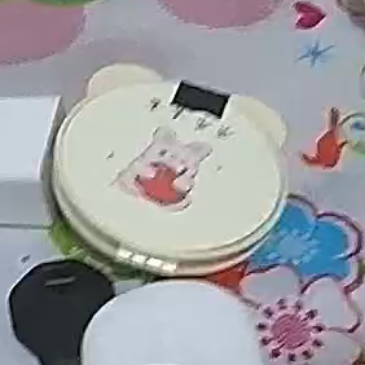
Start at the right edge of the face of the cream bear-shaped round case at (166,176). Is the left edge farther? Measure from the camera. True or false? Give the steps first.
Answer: Normal (right, down, forward): (0.18, -0.64, -0.74)
Result: False.
